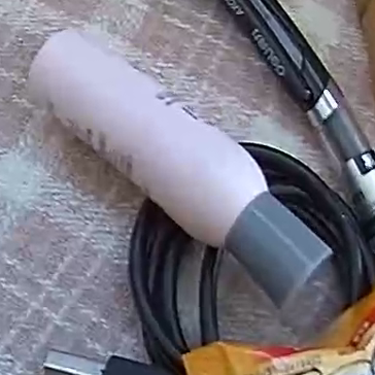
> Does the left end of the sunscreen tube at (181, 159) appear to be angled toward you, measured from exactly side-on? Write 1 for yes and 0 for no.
0
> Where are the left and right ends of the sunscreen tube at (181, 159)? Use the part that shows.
(42, 46) and (305, 289)
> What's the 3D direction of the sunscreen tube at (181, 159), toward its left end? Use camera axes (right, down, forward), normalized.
(-0.73, -0.64, 0.24)
